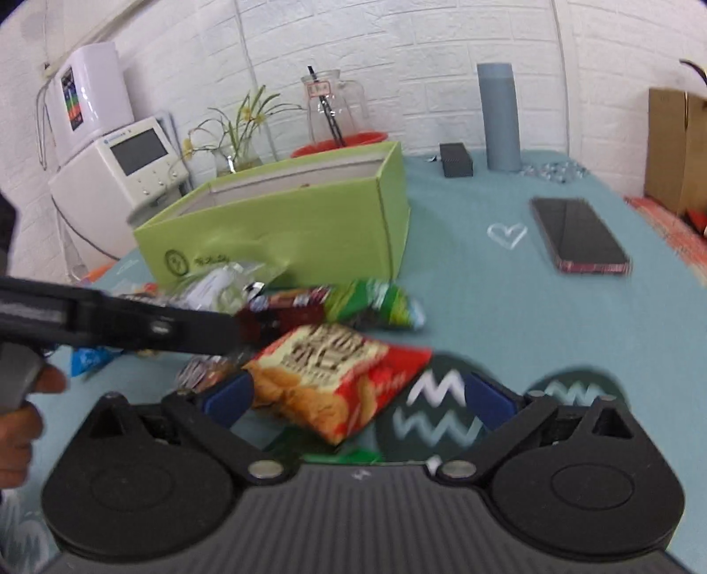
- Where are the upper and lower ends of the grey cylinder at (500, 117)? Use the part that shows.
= (493, 62) and (503, 172)
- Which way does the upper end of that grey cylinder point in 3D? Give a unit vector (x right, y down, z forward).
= [-0.20, -0.82, -0.53]
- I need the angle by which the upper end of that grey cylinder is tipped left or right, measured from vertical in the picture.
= 5° left
